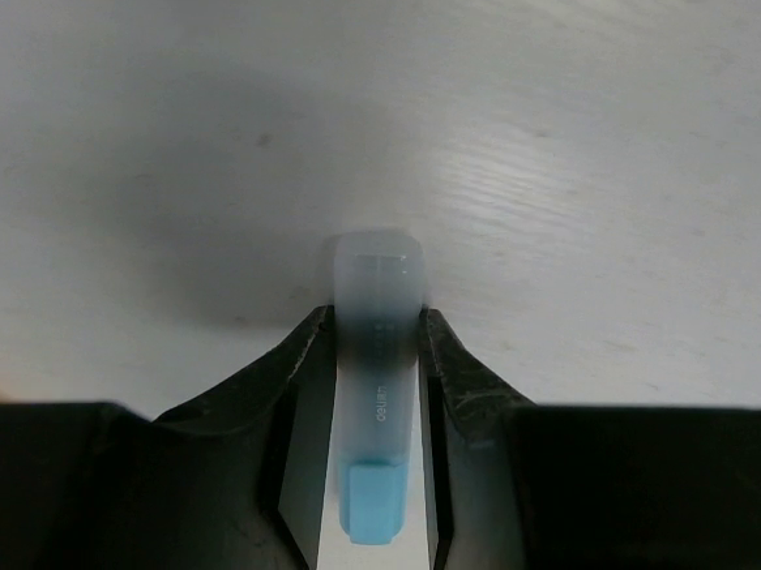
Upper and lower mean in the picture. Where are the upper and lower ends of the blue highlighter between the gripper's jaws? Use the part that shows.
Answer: [382, 231] and [368, 544]
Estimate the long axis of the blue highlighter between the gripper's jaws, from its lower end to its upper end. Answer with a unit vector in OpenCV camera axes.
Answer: [0.04, -0.92, -0.39]
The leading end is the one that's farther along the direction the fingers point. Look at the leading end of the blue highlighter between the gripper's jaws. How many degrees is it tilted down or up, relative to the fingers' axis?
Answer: up by 60°
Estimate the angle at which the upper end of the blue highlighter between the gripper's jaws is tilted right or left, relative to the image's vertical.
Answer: right by 3°
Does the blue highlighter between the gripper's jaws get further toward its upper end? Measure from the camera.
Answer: no
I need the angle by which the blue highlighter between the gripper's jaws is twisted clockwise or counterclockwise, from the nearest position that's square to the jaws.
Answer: clockwise by 4°
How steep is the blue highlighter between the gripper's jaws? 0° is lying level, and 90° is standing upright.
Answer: 10°
